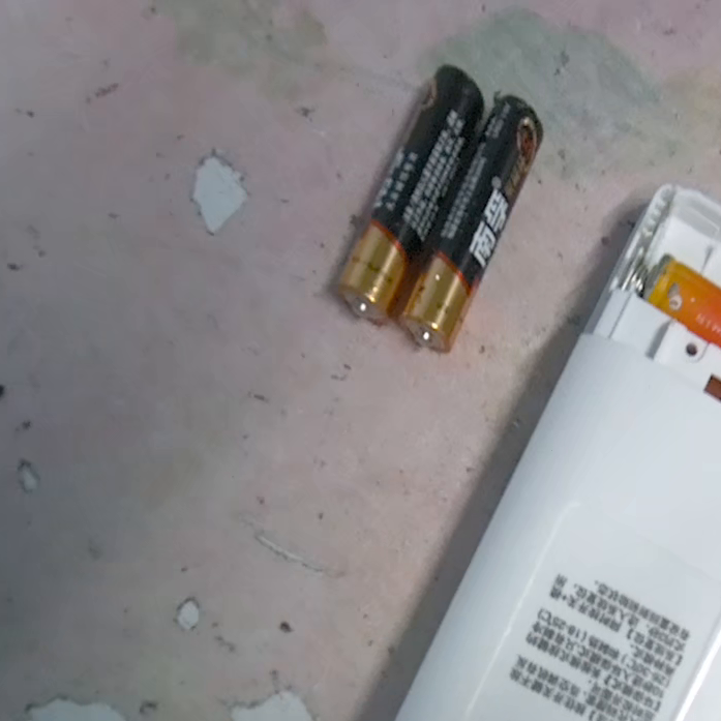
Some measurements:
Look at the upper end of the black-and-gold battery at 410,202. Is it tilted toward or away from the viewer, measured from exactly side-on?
Away

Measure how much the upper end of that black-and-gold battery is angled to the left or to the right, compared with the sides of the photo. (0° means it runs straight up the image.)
Right by 25 degrees

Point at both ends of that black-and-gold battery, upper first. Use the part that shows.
469,76 and 358,314

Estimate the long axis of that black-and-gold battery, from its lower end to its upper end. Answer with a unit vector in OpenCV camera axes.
[0.47, -0.84, 0.26]

